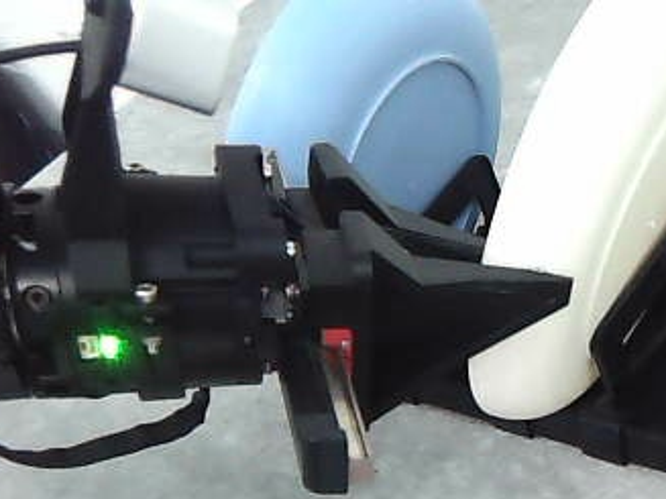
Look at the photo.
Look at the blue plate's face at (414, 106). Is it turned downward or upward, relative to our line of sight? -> down
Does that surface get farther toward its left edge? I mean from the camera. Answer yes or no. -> no
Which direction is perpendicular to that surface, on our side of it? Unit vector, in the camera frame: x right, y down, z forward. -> x=0.73, y=0.33, z=-0.59
